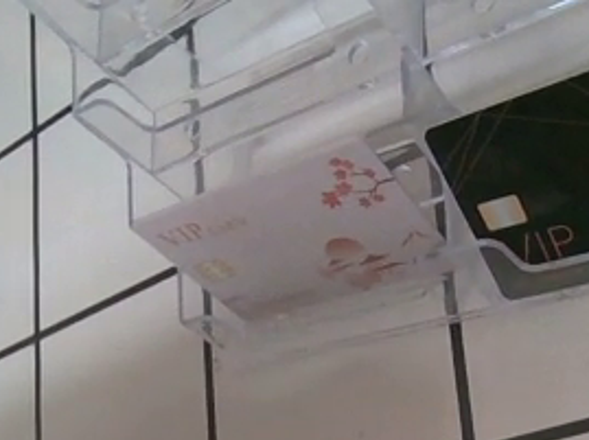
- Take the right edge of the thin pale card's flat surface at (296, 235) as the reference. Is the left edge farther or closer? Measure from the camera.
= Farther
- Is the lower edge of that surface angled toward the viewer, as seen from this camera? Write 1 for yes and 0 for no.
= 0
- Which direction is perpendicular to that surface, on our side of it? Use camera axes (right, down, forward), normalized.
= x=-0.17, y=0.76, z=-0.63
